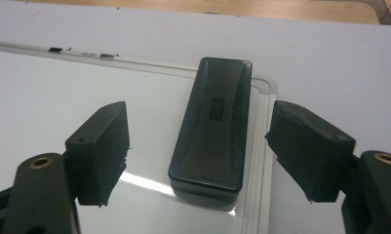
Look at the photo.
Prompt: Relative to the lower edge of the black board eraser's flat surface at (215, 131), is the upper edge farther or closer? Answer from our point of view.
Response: Farther

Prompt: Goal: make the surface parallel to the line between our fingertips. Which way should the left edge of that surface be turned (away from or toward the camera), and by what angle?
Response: Turn it toward the camera by 5 deg

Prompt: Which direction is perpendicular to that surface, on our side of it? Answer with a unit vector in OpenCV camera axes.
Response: (-0.03, -0.57, -0.82)

